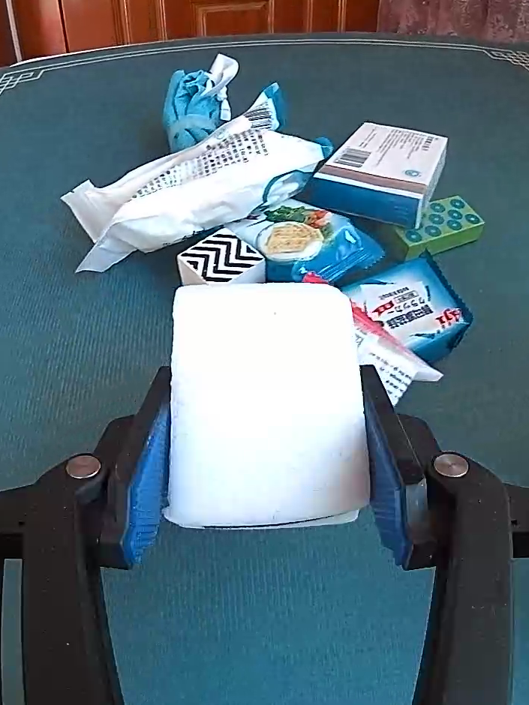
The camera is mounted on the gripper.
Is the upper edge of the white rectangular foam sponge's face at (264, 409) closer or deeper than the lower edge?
Deeper.
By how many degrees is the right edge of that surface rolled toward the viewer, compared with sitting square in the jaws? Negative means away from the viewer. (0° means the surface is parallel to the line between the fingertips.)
0
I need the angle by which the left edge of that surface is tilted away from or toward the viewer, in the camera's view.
0 degrees.
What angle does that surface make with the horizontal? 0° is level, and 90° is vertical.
15 degrees.
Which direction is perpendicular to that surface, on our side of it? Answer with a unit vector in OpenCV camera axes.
x=0.01, y=-0.31, z=-0.95
